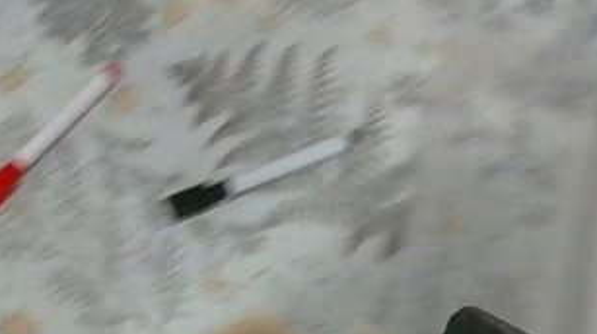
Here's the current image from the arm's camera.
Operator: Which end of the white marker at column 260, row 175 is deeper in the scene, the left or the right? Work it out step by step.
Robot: Ends: left column 169, row 210; right column 354, row 140
Axis, right to left (right, down, forward): x=-0.90, y=0.34, z=-0.25
Result: right
